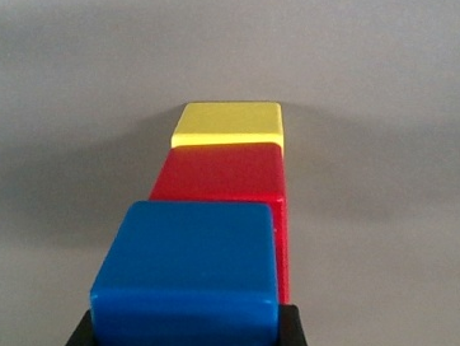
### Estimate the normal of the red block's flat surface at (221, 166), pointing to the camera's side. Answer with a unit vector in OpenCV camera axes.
x=-0.06, y=-0.86, z=-0.50

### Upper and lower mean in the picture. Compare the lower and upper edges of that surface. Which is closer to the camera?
Lower

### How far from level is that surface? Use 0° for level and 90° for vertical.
85°

